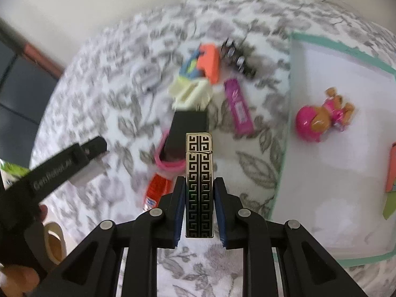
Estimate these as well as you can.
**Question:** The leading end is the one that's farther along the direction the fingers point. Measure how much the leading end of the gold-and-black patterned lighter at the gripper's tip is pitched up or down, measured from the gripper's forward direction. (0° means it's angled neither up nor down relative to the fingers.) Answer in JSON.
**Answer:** {"direction": "up", "degrees": 57}

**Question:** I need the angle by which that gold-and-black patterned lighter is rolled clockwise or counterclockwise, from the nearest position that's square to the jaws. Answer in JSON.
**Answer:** {"direction": "counterclockwise", "degrees": 1}

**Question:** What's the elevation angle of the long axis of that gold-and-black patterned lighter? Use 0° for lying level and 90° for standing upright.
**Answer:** 1 degree

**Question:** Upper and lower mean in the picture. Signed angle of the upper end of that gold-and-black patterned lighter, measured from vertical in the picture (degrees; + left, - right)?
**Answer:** 1

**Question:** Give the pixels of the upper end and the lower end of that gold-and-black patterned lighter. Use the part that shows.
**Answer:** 198,132 and 200,237

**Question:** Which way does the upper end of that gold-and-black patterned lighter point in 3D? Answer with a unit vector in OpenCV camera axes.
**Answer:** (-0.01, -0.97, 0.26)

